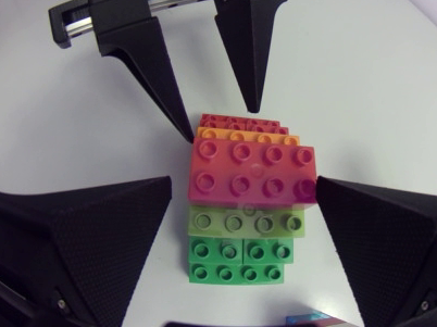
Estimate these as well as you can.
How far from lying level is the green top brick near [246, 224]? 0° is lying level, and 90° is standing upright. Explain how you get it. Ends: right [303, 223]; left [188, 220]
Axis, left to right (right, down, forward): (1.00, 0.06, 0.01)
Up: (0.06, -0.33, -0.94)
Result: 2 deg
